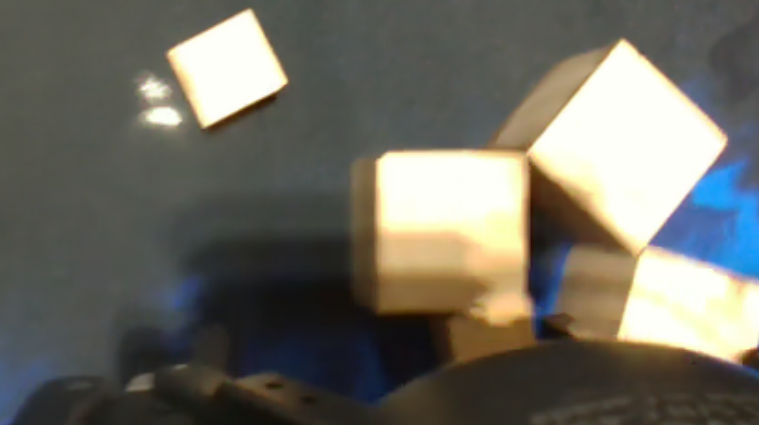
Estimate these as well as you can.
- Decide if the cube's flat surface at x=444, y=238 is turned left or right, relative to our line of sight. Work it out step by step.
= Normal (right, down, forward): [0.23, 0.05, -0.97]
Result: Right.
